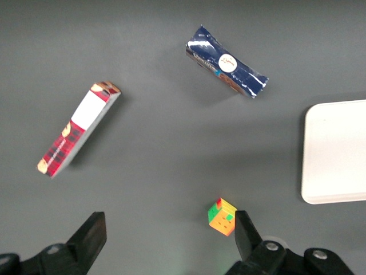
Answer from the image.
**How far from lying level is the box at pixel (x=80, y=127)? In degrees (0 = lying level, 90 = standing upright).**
0°.

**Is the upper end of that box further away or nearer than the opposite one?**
Nearer.

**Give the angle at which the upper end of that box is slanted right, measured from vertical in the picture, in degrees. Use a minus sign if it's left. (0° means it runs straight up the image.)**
35

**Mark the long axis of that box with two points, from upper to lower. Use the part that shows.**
(x=111, y=83) and (x=46, y=175)

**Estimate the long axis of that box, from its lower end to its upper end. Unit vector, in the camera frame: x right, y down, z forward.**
x=0.63, y=-0.76, z=-0.18

